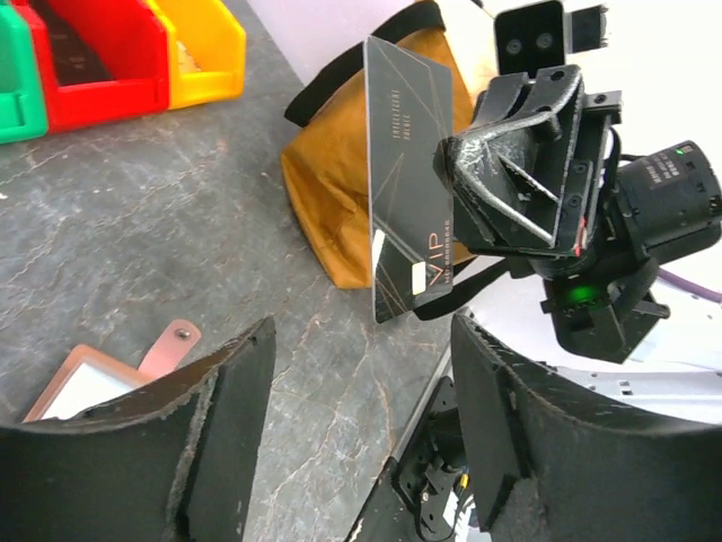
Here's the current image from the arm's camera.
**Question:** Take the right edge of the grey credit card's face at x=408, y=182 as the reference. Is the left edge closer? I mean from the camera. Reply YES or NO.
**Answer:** YES

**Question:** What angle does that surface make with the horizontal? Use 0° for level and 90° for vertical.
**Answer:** 30 deg.

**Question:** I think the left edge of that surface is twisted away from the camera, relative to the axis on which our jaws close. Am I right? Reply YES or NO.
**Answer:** NO

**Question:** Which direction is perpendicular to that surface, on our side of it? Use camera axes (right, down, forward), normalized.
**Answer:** (0.79, 0.06, -0.60)

